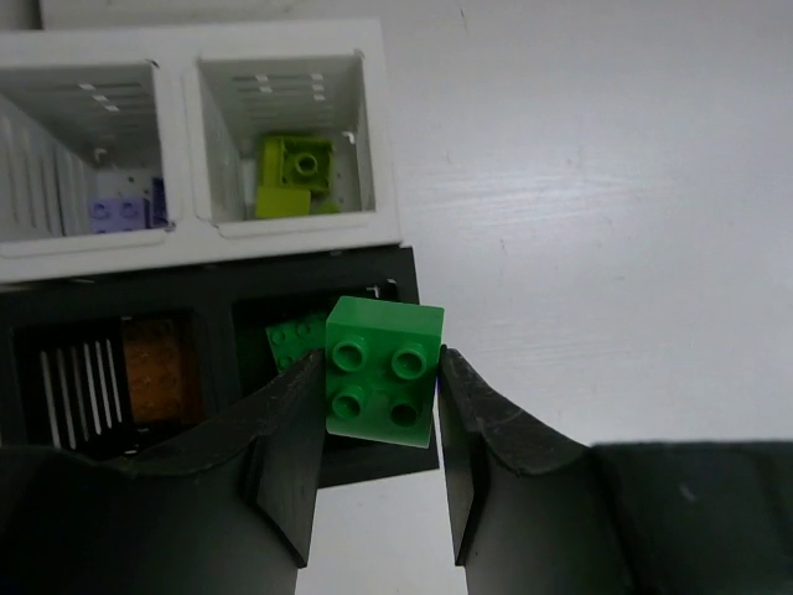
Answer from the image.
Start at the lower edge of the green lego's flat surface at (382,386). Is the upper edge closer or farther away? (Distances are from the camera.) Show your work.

Normal (right, down, forward): [-0.10, 0.36, -0.93]
Result: closer

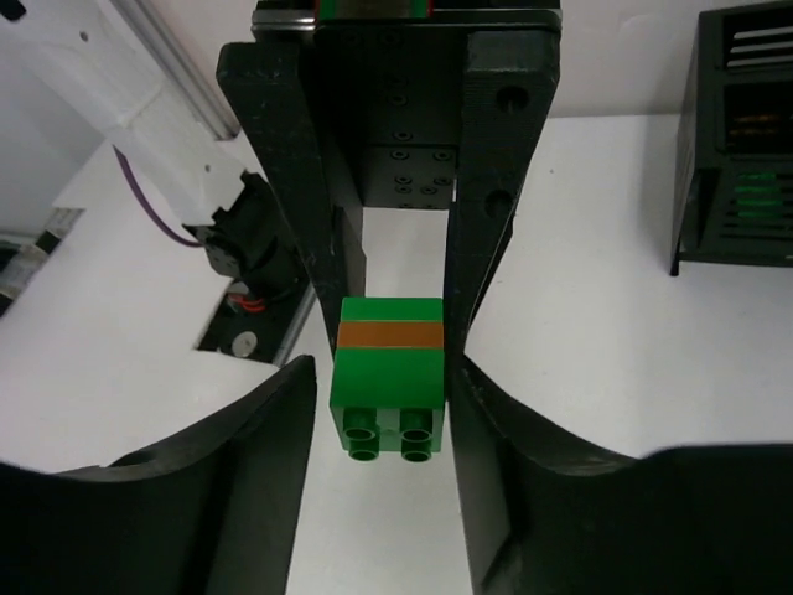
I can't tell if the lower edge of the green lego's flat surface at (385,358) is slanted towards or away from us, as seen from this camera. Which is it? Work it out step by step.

Normal (right, down, forward): [-0.03, -0.64, -0.77]
Result: towards

